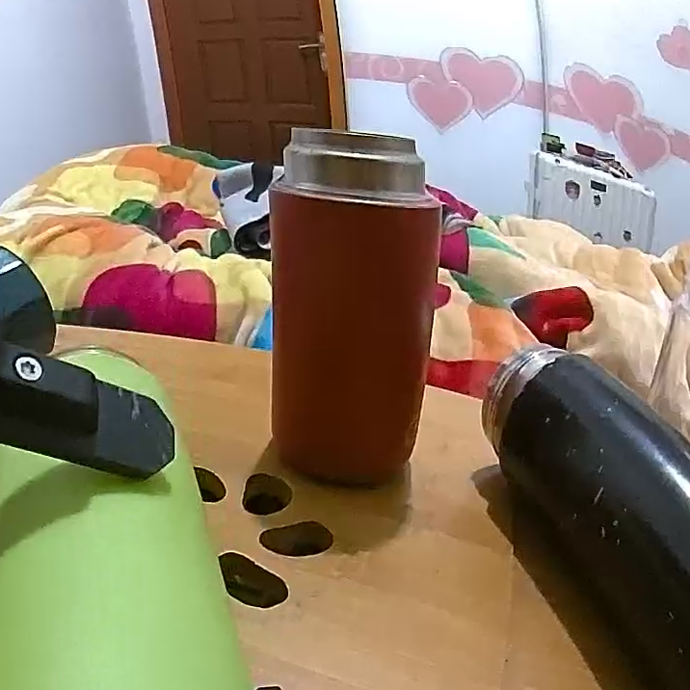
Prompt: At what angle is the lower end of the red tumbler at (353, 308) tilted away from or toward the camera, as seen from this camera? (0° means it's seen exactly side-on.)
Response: away from the camera by 19 deg

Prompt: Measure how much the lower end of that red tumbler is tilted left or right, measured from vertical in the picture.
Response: left by 2 deg

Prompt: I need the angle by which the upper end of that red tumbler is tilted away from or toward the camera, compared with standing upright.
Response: away from the camera by 1 deg

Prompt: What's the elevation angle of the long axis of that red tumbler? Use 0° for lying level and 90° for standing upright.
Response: 89 deg

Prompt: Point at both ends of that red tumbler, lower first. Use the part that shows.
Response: (337, 486) and (351, 130)

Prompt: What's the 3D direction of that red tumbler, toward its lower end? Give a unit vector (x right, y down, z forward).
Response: [-0.08, 0.93, 0.36]

